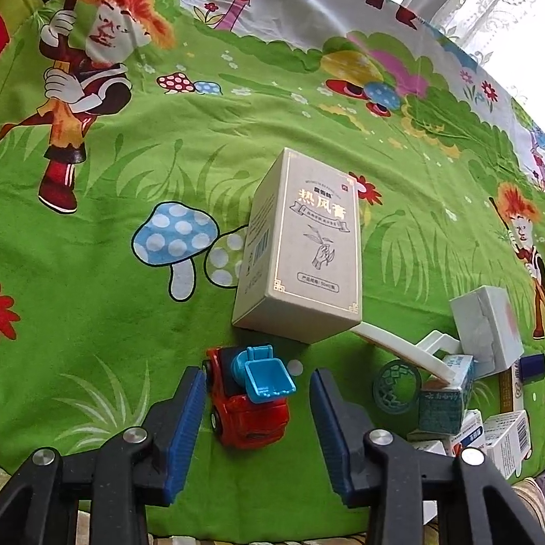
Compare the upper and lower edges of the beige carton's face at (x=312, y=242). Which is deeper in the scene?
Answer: the upper edge
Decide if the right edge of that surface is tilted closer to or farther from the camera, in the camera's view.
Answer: farther from the camera
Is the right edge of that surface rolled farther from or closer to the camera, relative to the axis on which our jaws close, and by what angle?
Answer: 20° farther from the camera
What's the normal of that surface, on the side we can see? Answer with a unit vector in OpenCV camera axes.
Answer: x=0.40, y=-0.38, z=-0.83
